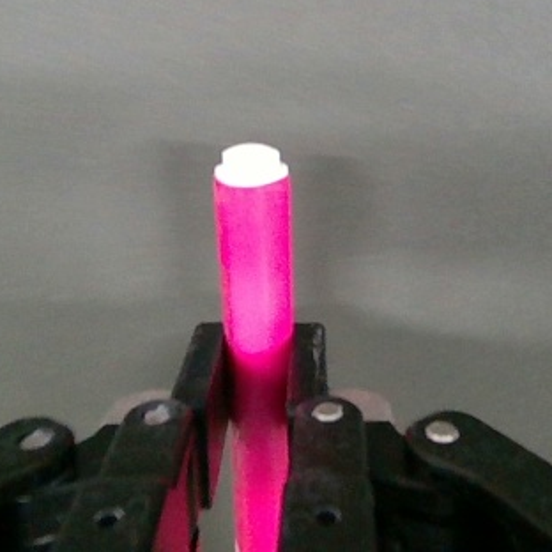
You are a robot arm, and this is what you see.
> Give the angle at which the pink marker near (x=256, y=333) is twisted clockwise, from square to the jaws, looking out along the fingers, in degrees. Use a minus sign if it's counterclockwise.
0
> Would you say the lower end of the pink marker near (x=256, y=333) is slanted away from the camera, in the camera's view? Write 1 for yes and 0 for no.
1
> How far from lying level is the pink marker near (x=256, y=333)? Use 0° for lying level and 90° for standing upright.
3 deg
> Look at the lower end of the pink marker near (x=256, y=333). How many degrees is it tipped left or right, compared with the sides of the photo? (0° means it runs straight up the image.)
right by 2 deg
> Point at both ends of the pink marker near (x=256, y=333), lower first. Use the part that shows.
(x=262, y=551) and (x=251, y=144)
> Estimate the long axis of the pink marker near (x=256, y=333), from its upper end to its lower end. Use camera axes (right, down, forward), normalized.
(0.02, 0.93, 0.37)
